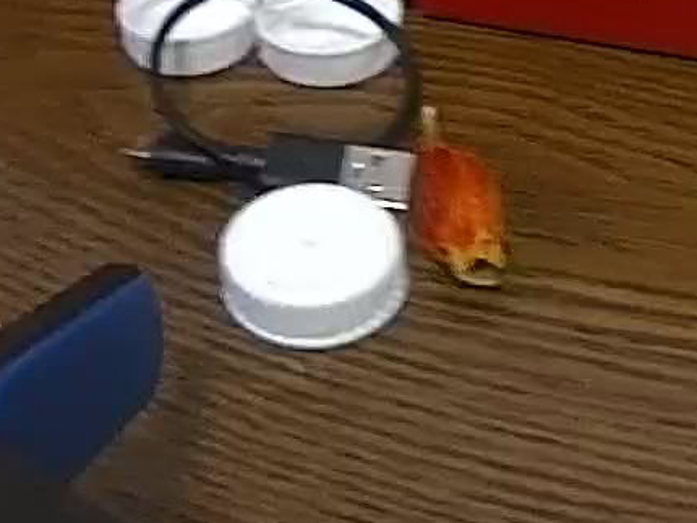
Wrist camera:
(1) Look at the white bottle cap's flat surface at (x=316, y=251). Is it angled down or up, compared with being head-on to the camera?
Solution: up
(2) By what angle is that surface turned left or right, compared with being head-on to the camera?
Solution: 10 degrees left
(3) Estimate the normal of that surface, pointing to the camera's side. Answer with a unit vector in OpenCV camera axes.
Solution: [-0.11, -0.66, -0.74]
